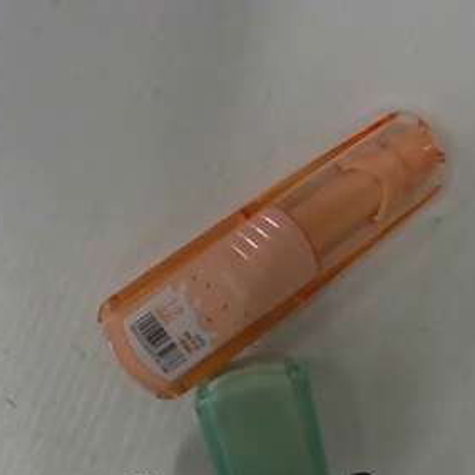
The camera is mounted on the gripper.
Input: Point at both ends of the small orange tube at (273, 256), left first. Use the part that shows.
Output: (123, 368) and (434, 137)
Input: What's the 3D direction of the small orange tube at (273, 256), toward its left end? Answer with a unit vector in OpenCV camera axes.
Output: (-0.81, 0.59, -0.07)
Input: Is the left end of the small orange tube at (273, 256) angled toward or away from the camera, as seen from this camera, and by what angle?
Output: toward the camera by 6°
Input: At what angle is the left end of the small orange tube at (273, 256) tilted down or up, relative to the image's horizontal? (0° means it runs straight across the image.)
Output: down by 37°
